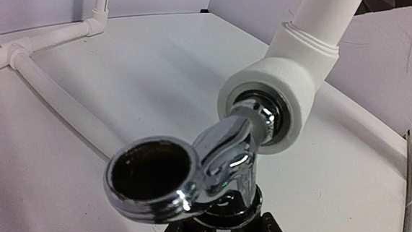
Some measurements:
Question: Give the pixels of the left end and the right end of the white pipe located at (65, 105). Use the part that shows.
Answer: (14, 54) and (120, 152)

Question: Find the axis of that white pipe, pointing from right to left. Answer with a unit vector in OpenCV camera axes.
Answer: [-0.84, -0.50, 0.21]

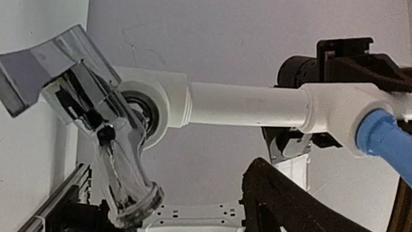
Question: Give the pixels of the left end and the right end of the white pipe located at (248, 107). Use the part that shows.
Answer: (188, 104) and (308, 108)

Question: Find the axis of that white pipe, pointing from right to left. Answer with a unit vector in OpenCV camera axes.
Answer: [-0.97, -0.07, -0.23]

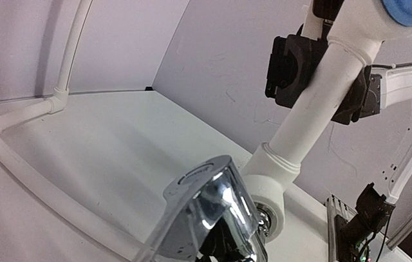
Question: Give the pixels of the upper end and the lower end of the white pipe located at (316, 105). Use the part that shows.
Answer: (347, 49) and (281, 158)

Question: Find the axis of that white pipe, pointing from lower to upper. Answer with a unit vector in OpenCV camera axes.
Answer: [0.45, -0.83, -0.34]

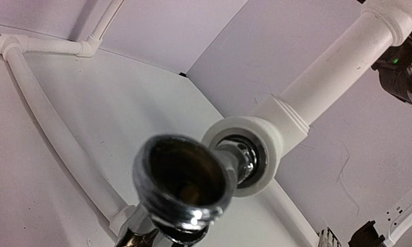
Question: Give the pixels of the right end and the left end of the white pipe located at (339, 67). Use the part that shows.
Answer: (384, 21) and (293, 111)

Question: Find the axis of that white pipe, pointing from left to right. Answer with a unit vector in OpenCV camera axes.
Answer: [0.67, -0.68, -0.28]

